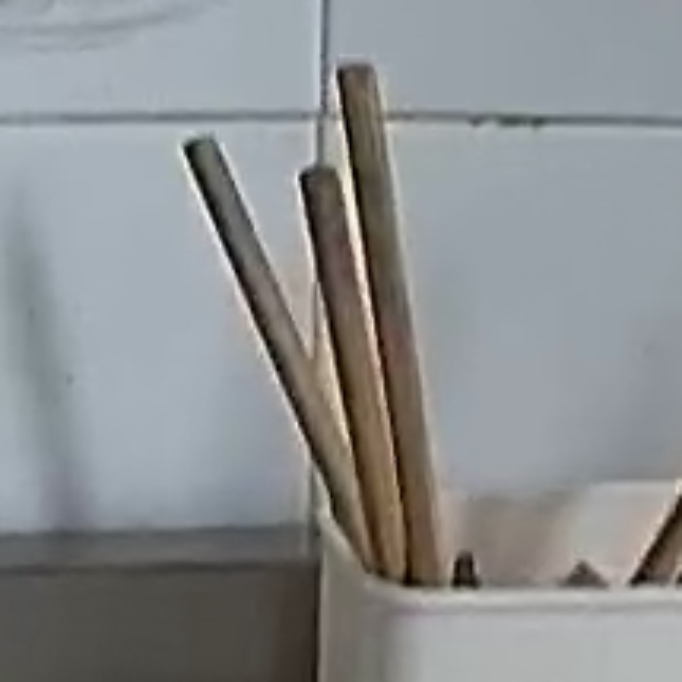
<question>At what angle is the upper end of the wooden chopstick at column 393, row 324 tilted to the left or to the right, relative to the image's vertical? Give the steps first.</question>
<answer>Ends: upper column 355, row 63; lower column 430, row 585
Result: 8 degrees left</answer>
